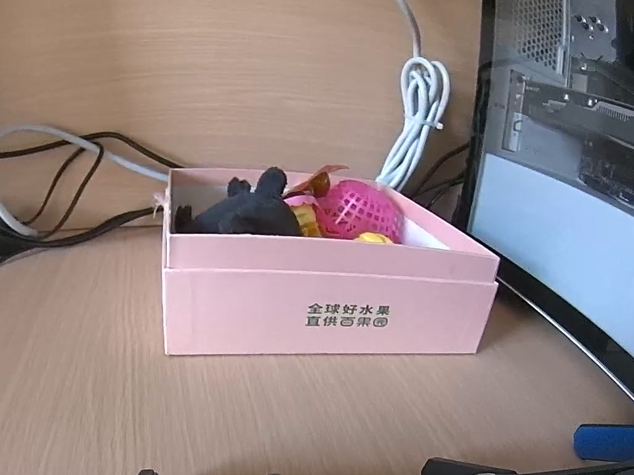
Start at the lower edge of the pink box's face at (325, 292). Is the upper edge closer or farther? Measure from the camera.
Closer.
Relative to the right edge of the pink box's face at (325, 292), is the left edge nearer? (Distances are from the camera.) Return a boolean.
True
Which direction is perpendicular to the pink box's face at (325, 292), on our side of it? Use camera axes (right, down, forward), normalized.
x=0.28, y=0.30, z=-0.91
